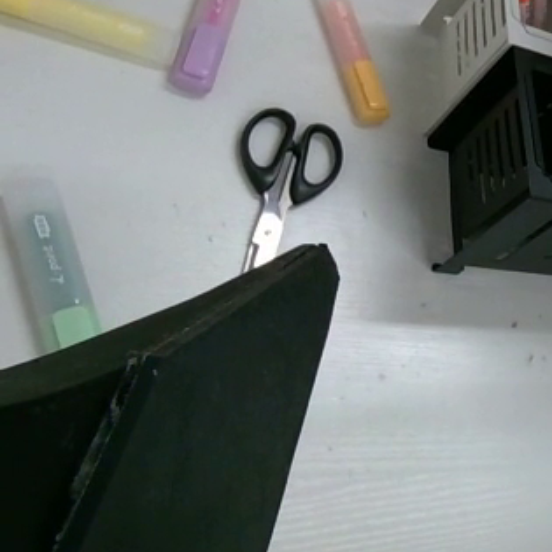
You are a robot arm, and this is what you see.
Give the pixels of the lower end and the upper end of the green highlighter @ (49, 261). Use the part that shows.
(71, 346) and (28, 175)
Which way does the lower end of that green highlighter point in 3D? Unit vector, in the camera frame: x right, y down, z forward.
(0.31, 0.91, -0.28)
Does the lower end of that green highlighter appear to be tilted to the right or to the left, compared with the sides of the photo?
Right.
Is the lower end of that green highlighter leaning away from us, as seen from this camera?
No.
